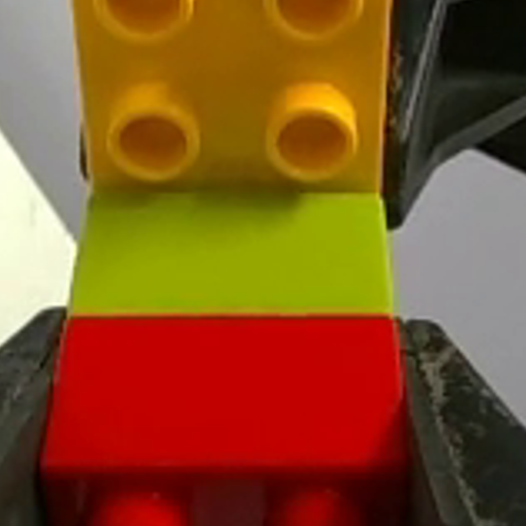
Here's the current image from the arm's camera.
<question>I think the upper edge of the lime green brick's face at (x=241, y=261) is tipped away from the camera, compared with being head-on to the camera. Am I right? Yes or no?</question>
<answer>Yes</answer>
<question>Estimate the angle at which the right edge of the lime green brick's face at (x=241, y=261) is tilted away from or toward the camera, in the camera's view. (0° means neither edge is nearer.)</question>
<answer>Toward by 4 deg</answer>
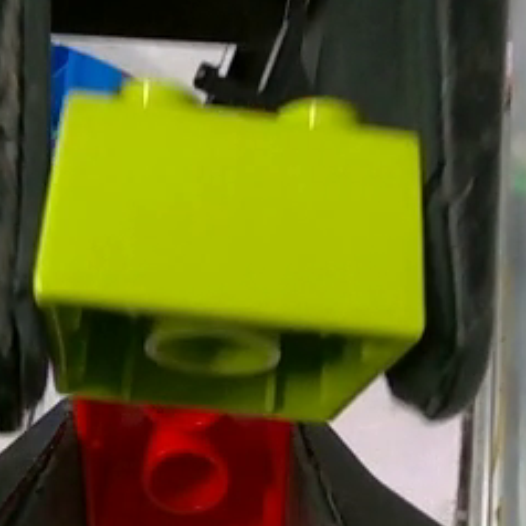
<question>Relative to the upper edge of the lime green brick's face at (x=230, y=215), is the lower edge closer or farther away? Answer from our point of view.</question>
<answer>Closer</answer>
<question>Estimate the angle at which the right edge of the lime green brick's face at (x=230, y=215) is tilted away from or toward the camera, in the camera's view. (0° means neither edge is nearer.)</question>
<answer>Away by 10 deg</answer>
